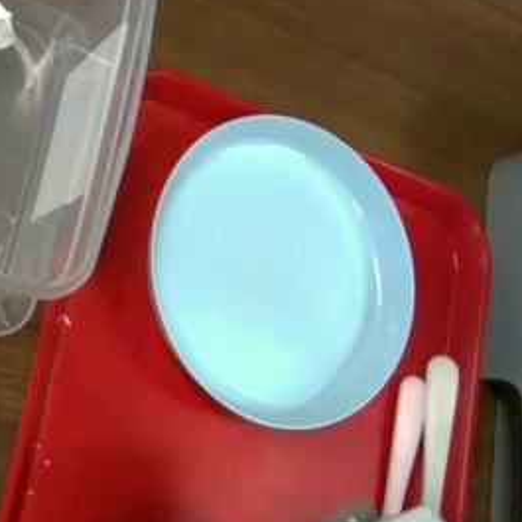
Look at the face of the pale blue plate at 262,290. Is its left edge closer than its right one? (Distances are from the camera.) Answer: yes
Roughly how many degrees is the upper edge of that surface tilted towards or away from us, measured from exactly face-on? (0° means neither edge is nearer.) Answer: away from us by 10°
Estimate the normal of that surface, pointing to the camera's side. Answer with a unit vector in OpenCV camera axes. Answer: [0.59, -0.17, -0.79]
